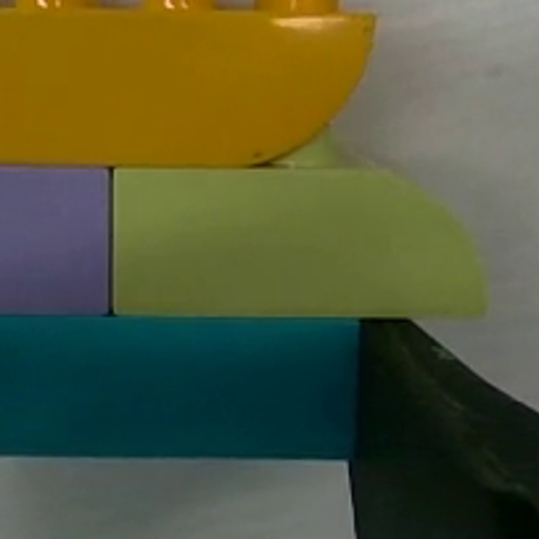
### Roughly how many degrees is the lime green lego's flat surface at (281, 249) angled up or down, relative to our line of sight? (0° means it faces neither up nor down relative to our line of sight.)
9° down

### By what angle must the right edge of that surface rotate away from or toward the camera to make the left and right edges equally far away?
Turn it 8° toward the camera

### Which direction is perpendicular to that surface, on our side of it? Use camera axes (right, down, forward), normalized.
(0.12, 0.18, -0.98)

